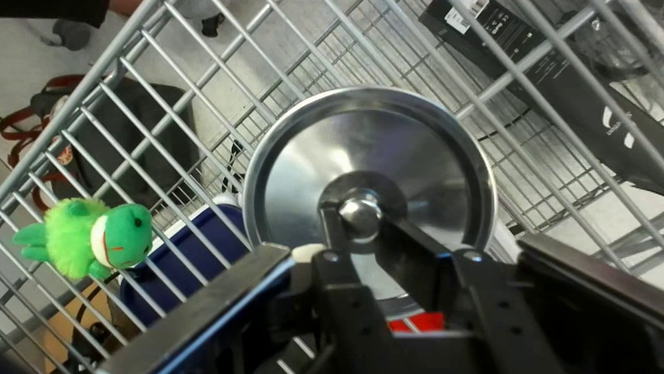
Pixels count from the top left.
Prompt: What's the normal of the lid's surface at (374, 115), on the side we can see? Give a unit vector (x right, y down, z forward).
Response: [-0.02, 0.22, -0.98]

